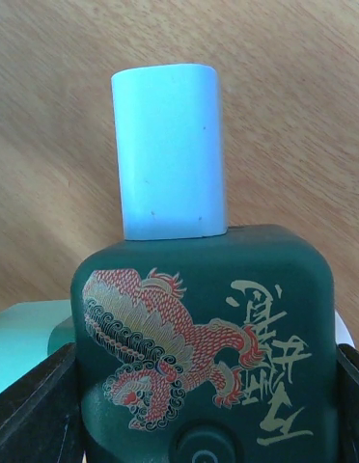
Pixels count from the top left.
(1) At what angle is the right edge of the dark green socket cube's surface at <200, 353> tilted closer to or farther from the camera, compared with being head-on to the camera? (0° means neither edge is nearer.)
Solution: Closer by 5°
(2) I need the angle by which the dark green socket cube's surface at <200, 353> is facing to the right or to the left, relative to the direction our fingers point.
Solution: Left by 4°
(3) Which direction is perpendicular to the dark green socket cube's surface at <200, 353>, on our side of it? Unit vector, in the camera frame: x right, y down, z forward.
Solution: (-0.14, 0.05, -0.99)
